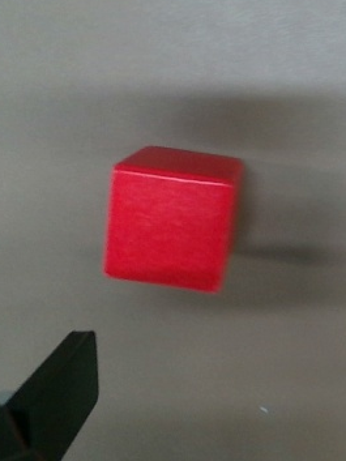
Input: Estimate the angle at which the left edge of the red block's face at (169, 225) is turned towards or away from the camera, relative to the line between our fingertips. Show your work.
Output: Normal (right, down, forward): x=-0.22, y=0.30, z=-0.93
Line between the fingertips: x=0.98, y=0.00, z=-0.21
Result: away from the camera by 2°
